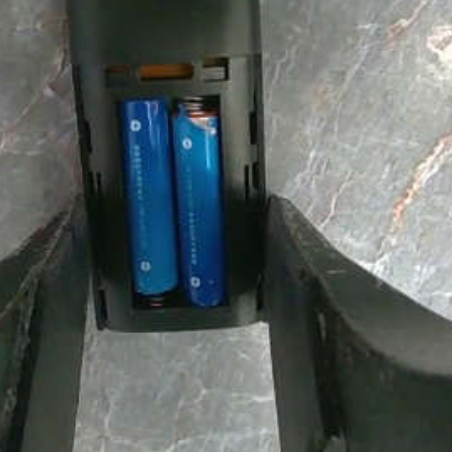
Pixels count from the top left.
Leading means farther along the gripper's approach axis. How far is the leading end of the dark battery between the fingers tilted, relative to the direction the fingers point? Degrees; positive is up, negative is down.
51

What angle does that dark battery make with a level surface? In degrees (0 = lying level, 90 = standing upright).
1 degree

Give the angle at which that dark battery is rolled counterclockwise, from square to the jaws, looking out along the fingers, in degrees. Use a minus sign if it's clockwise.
1

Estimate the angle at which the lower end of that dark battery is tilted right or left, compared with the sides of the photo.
1 degree right

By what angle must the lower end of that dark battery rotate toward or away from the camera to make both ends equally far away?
Turn it 17 degrees toward the camera

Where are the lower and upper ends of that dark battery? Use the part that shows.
(201, 307) and (198, 98)

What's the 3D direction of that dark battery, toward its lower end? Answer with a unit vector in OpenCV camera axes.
x=0.00, y=0.94, z=0.33

